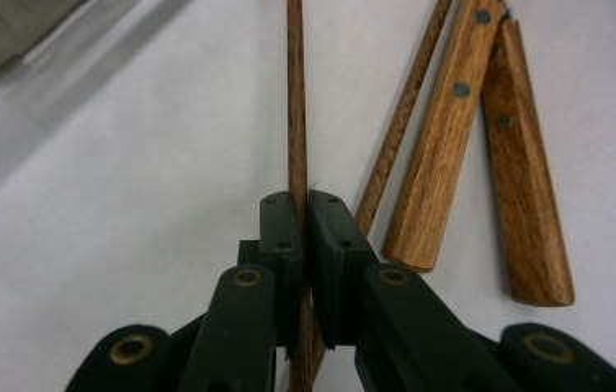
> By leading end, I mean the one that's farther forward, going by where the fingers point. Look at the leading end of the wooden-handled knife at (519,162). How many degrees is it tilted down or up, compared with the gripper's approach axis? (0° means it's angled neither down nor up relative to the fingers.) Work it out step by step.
Ends: upper (496,21); lower (543,305)
Axis, lower to upper (right, down, forward): (-0.06, -0.98, 0.16)
Fingers: (-0.10, -0.30, 0.95)
Result: Up by 63 degrees
